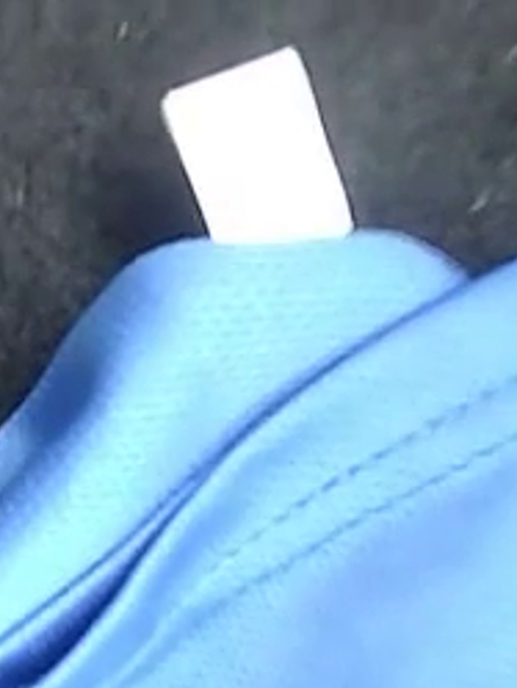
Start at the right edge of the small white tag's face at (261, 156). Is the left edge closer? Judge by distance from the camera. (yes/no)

Yes

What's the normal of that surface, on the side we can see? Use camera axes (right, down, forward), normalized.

(0.21, 0.10, -0.97)

